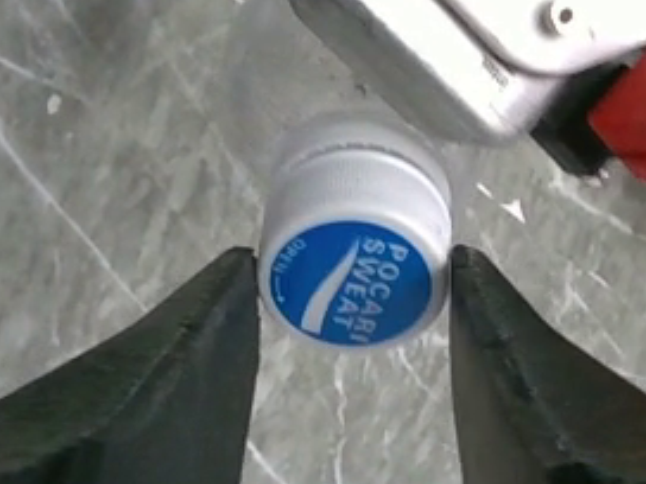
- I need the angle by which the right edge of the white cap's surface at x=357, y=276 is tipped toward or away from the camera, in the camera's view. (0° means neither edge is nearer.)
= Toward by 3°.
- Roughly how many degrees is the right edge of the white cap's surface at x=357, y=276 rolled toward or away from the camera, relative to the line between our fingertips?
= 0°.
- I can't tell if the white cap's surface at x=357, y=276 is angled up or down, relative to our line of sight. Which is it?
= Down.
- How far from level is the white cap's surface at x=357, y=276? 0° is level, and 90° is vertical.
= 39°.
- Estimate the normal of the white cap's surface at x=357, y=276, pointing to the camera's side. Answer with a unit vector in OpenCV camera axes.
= x=-0.07, y=0.50, z=-0.86
